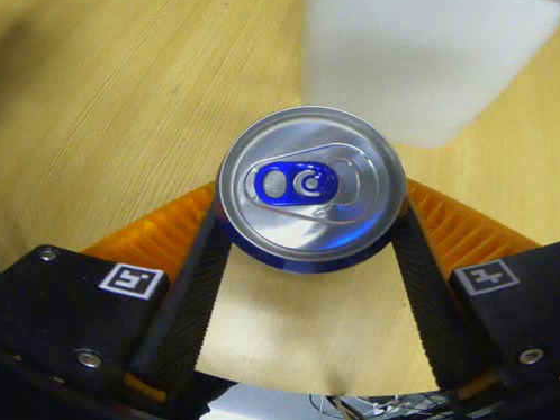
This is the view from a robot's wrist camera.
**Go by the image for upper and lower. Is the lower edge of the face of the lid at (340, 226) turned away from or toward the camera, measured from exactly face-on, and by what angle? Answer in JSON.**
{"direction": "away", "degrees": 7}

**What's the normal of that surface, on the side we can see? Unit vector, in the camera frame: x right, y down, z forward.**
(0.01, 0.07, -1.00)

